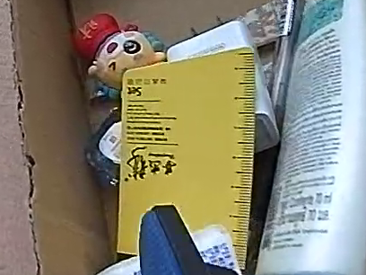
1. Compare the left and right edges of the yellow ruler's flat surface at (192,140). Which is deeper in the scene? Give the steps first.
Normal (right, down, forward): x=-0.33, y=-0.02, z=-0.95
Result: left
